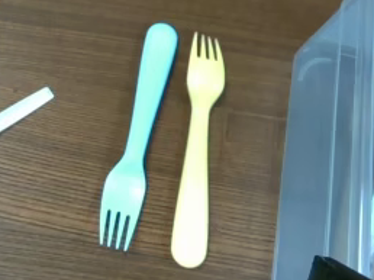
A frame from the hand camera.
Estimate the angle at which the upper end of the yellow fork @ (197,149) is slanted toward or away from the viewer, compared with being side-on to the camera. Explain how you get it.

Ends: upper (207,34); lower (186,267)
Axis, lower to upper (right, down, forward): x=0.10, y=-0.95, z=0.29
Result: 17° away

